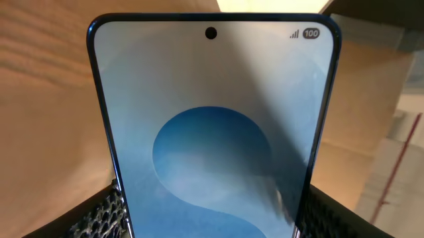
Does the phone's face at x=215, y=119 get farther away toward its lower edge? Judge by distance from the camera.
yes
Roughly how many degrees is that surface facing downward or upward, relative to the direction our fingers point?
up by 4°
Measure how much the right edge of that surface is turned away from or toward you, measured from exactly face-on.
toward by 2°
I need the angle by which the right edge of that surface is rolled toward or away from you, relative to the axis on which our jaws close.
toward by 2°
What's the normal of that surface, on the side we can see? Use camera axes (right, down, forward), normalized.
(-0.05, 0.37, -0.93)
